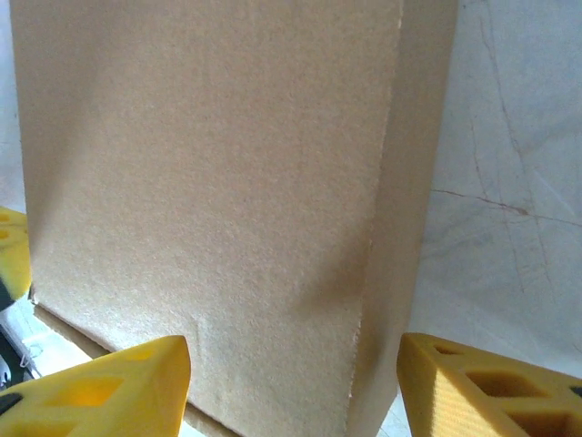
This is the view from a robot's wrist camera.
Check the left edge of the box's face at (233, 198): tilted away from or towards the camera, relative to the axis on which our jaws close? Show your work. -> Normal (right, down, forward): x=-0.53, y=0.15, z=-0.83
Line between the fingertips: x=1.00, y=-0.01, z=0.00
Result: Away from the camera
